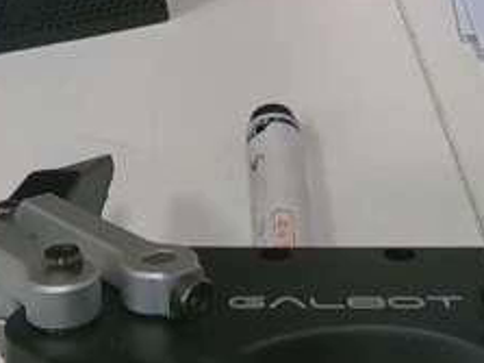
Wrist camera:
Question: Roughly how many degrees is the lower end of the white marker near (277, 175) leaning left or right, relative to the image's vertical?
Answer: 4° right

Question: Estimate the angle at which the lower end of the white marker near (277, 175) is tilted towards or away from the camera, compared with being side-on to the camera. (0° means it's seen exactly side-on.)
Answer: 41° towards

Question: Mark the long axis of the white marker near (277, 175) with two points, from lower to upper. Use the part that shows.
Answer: (282, 249) and (271, 104)

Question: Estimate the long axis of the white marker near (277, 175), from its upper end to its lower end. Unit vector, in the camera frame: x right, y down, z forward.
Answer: [0.03, 0.76, -0.65]

